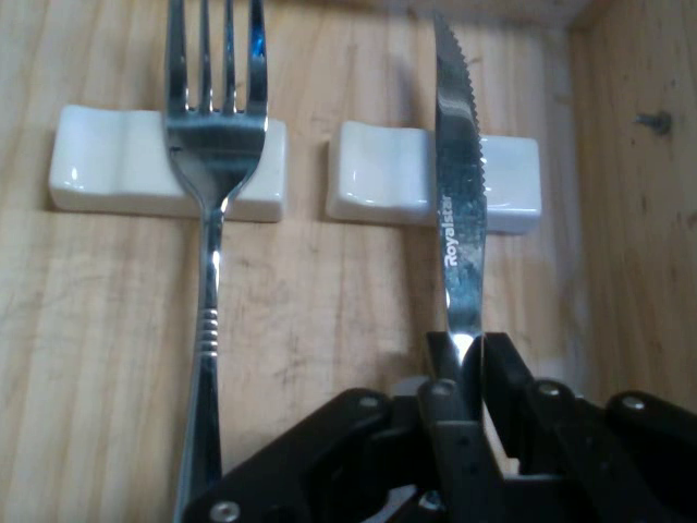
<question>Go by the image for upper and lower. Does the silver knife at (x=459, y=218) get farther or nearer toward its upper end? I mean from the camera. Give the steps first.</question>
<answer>Ends: upper (x=453, y=11); lower (x=466, y=417)
Axis, lower to upper (right, down, forward): (0.04, -0.92, 0.39)
Result: farther</answer>
